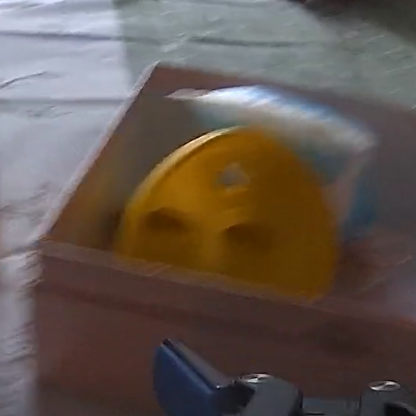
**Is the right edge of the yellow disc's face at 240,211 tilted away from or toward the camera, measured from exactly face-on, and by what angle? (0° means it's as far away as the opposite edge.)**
Away by 11°

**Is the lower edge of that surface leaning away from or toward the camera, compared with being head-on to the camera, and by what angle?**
Away by 7°

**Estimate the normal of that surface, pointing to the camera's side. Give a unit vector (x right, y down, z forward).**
(0.14, 0.11, -0.98)

